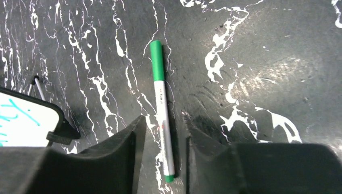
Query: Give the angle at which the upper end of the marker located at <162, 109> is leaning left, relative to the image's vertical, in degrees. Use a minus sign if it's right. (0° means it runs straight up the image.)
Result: 6
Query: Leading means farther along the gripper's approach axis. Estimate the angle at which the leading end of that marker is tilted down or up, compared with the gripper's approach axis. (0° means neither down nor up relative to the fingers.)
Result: 37° up
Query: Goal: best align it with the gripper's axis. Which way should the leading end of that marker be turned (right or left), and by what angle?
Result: Turn it 7° right
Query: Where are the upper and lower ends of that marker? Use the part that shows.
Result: <155, 40> and <169, 182>
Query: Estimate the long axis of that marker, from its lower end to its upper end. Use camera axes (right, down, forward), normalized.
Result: x=-0.11, y=-0.99, z=0.06
